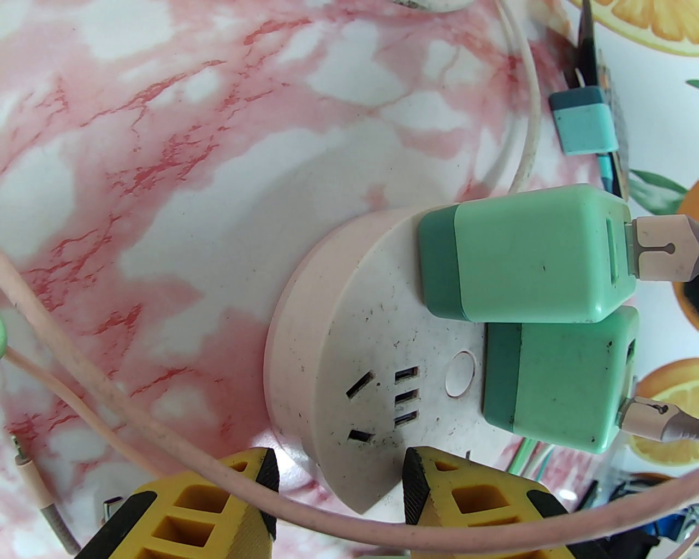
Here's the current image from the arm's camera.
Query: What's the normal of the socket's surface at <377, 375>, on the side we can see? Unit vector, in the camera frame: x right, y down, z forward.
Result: (0.53, 0.05, -0.85)
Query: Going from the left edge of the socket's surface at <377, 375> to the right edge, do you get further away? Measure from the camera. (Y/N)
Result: Y
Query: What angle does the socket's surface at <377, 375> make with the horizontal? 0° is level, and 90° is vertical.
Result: 2°
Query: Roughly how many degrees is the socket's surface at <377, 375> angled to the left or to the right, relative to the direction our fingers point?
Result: to the right by 30°
